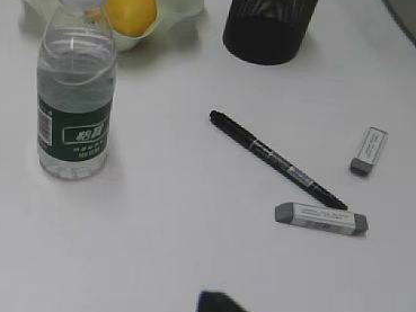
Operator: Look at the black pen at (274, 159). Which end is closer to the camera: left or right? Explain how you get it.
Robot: Ends: left (210, 112); right (344, 211)
Axis, right to left (right, down, forward): x=-0.72, y=-0.60, z=0.35
Result: the right end
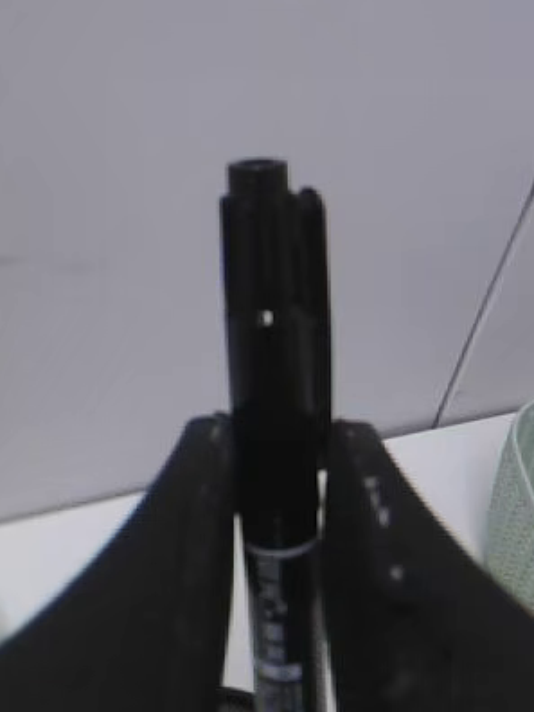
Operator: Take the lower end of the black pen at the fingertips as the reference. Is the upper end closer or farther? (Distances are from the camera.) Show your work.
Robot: Ends: upper (276, 159); lower (282, 711)
Axis, lower to upper (right, down, forward): x=-0.01, y=-0.95, z=-0.31
Result: closer
